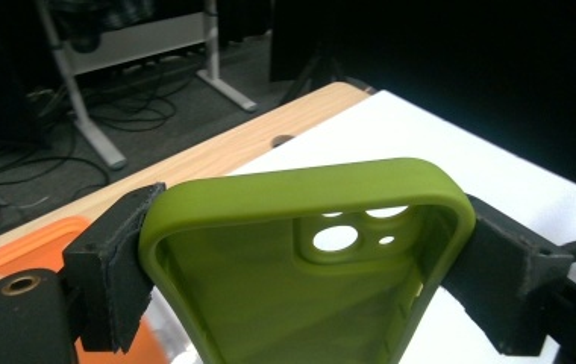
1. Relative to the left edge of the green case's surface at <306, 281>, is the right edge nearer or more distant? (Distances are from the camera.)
More distant
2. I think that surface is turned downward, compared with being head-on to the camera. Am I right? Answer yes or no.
Yes
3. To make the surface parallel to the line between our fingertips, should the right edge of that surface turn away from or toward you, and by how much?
Turn it toward me by 5°
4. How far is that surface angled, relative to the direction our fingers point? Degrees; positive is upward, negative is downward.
-18
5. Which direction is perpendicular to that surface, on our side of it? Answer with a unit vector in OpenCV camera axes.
x=0.14, y=0.58, z=-0.80
